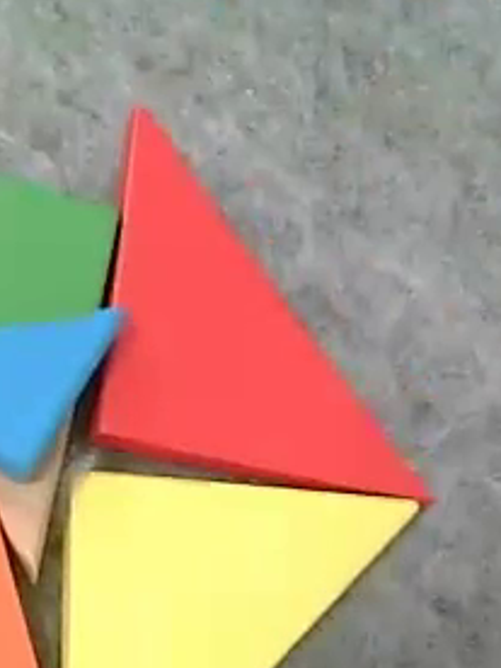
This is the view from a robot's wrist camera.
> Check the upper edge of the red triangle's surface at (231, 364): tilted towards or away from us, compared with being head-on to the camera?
Away from us.
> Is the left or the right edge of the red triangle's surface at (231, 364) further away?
The right edge.
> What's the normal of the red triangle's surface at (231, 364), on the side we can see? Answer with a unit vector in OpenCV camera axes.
[0.30, -0.36, -0.88]
